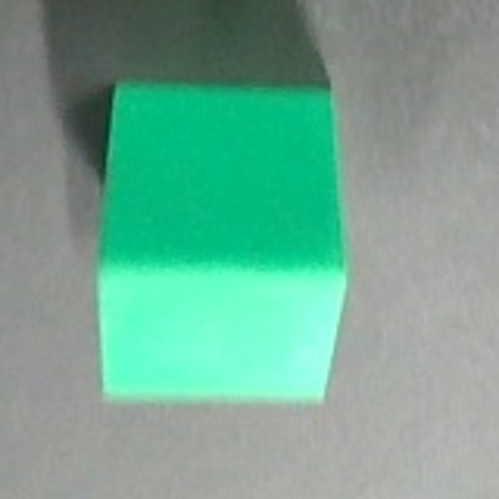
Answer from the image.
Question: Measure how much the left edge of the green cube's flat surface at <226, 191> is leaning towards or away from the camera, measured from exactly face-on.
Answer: towards by 2°

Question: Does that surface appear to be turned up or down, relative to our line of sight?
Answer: up

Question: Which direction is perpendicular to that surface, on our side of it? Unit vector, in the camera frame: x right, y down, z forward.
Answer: [0.05, -0.54, -0.84]

